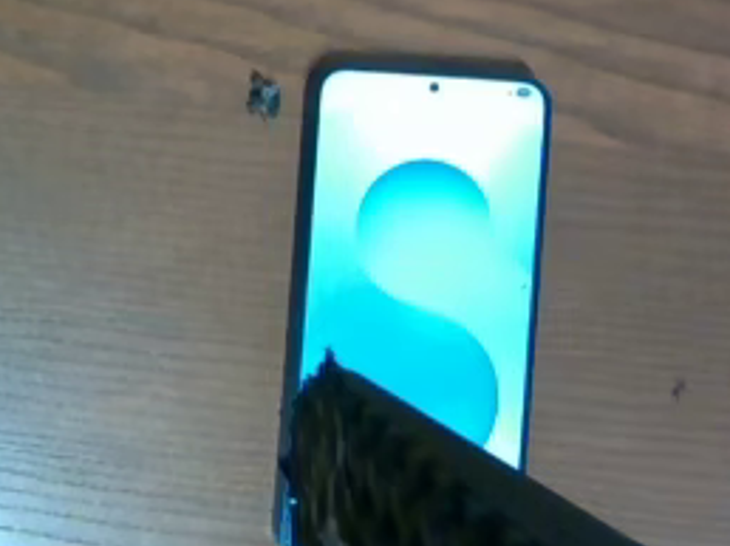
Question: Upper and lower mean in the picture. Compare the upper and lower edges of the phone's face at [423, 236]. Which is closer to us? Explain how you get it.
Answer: Normal (right, down, forward): [0.44, 0.17, -0.88]
Result: upper

